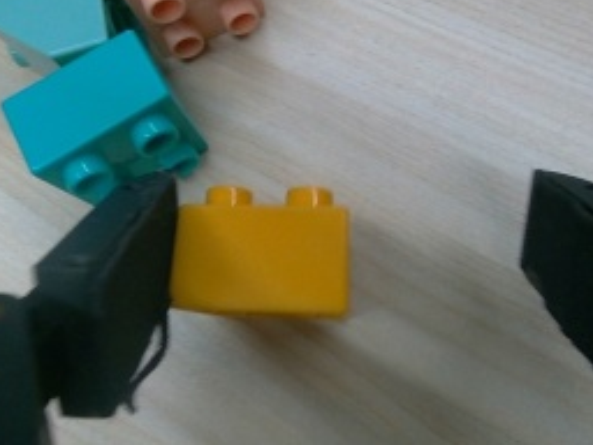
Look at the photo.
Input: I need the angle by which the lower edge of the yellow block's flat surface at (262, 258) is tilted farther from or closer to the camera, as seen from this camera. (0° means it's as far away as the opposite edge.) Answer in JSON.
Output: {"direction": "closer", "degrees": 6}
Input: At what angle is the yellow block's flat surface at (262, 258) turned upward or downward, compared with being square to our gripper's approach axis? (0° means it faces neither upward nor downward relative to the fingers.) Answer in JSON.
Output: {"direction": "up", "degrees": 33}
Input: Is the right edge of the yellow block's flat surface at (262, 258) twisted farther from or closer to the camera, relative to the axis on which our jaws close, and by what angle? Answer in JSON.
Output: {"direction": "closer", "degrees": 3}
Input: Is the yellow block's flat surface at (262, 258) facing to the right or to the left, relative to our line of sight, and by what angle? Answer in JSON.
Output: {"direction": "left", "degrees": 8}
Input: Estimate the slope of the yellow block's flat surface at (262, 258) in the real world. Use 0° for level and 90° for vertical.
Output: 3°
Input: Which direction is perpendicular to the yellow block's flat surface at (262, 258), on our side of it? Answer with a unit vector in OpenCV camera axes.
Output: [-0.08, -0.17, -0.98]
